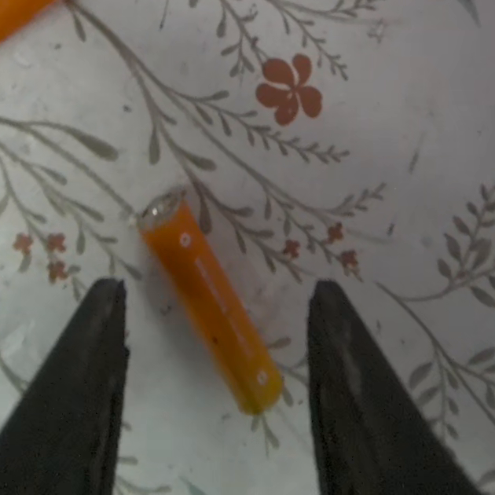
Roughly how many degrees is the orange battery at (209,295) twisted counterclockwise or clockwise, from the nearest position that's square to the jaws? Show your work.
Ends: upper (158,198); lower (267,408)
Axis, lower to upper (right, down, forward): [-0.45, -0.78, -0.44]
Fingers: [-0.05, -0.76, 0.65]
Result: 29 degrees counterclockwise

